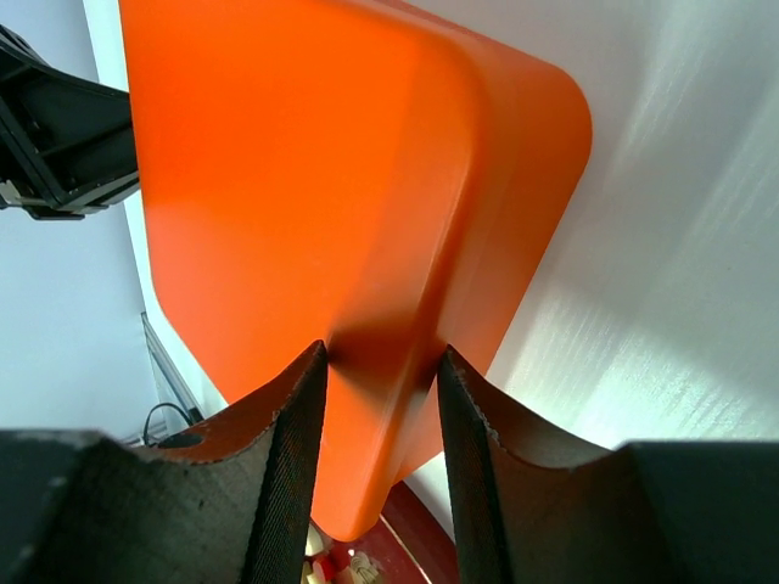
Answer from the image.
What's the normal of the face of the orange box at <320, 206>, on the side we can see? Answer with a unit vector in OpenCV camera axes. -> [-0.73, 0.25, -0.64]
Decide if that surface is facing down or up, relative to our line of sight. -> Down
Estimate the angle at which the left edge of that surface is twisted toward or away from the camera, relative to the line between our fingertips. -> 47 degrees away
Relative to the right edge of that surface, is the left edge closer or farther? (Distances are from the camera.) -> Farther
